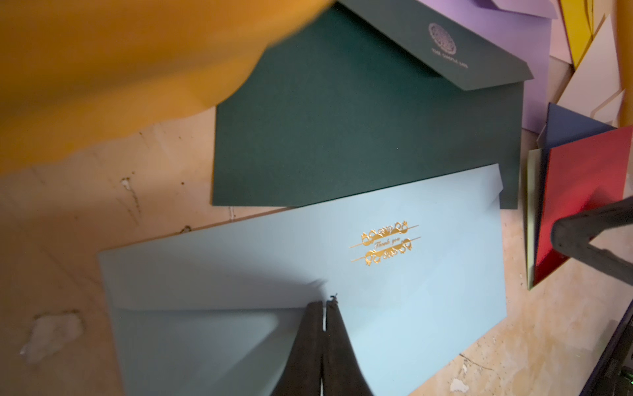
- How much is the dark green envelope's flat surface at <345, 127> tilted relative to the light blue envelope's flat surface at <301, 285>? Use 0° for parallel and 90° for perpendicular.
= 2 degrees
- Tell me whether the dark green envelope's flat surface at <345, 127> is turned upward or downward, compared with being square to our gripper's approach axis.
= up
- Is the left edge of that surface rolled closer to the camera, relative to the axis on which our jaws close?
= yes
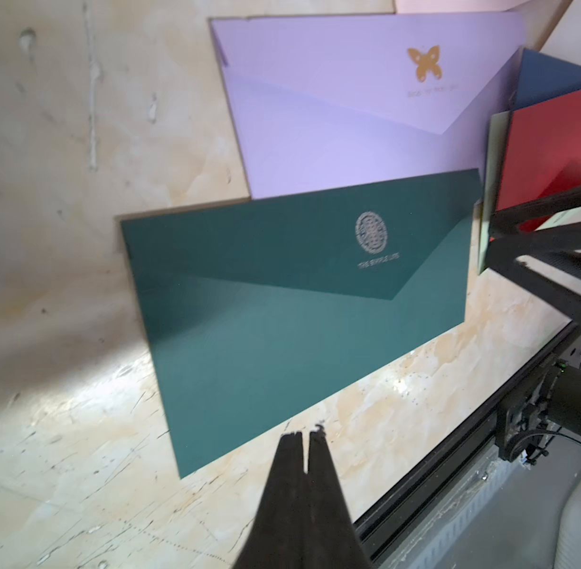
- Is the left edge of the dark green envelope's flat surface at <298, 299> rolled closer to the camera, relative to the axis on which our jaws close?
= yes
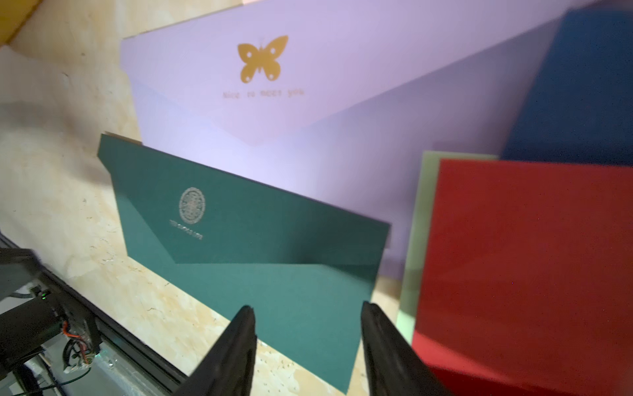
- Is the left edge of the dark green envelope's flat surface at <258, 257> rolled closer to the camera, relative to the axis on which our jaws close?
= no
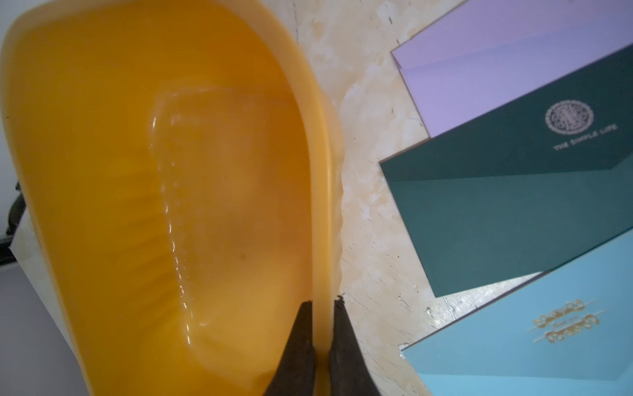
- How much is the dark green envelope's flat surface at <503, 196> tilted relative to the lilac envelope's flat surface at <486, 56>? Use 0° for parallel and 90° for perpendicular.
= 2 degrees
